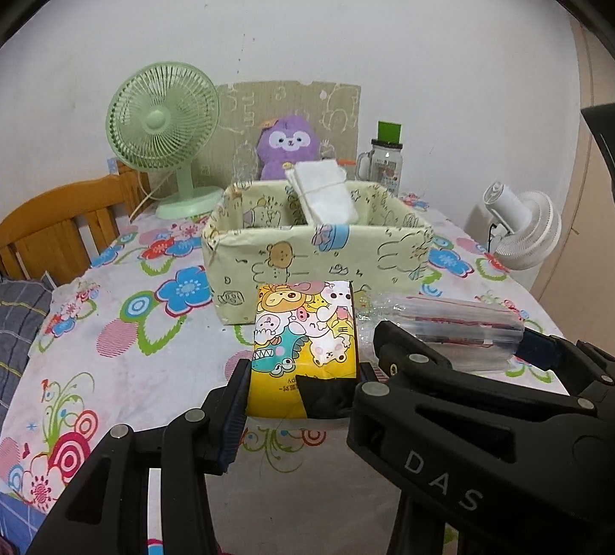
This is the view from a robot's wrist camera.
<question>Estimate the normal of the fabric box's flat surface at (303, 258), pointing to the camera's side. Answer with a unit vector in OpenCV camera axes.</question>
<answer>(0.15, 0.56, -0.82)</answer>
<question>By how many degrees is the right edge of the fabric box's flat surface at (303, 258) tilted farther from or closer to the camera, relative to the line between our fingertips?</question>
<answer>7 degrees farther</answer>
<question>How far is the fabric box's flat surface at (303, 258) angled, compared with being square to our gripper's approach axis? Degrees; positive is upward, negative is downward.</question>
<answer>-23</answer>
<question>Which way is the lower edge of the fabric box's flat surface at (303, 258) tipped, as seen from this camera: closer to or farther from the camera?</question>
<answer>farther</answer>
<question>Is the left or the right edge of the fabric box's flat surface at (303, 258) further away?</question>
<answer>right</answer>
